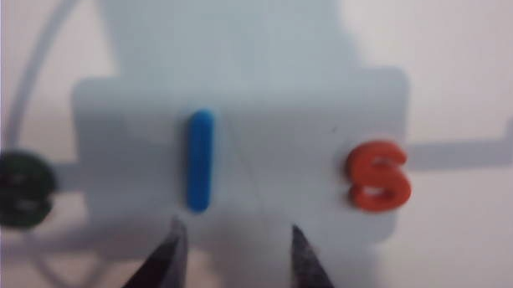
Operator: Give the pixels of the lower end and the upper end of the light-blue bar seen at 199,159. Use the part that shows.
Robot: 196,212 and 202,109
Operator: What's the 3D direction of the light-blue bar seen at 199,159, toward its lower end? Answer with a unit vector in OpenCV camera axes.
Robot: (-0.08, 0.92, 0.39)
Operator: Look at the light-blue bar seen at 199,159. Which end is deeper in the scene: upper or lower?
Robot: the lower end
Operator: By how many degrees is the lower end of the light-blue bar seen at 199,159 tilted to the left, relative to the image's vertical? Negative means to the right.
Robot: 3
